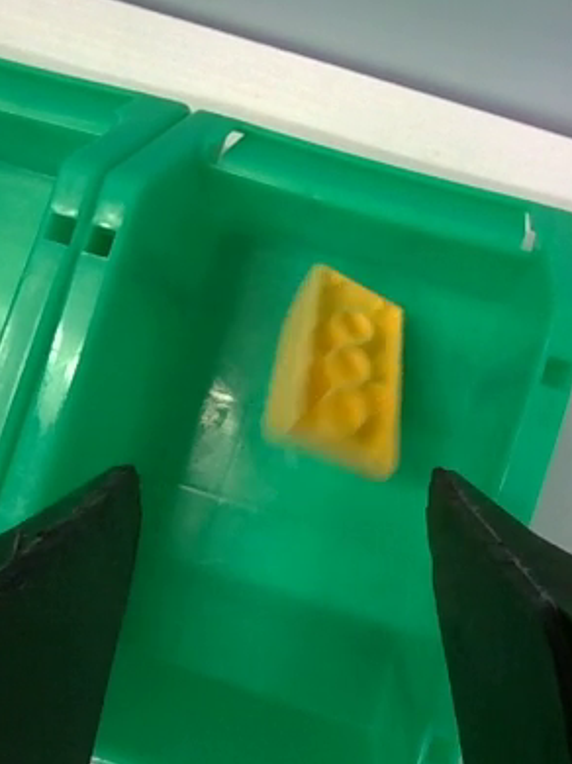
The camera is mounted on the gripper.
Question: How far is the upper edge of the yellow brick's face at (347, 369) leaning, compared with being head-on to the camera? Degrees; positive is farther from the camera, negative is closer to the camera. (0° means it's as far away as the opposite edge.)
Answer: 17

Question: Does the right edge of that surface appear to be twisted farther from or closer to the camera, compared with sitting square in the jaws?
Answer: Farther from the camera.

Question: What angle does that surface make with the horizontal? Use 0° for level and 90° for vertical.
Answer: 23°.

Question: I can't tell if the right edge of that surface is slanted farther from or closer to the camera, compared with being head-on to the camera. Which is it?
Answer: Farther from the camera.

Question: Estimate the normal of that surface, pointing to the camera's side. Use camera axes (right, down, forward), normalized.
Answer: x=0.28, y=-0.26, z=-0.92

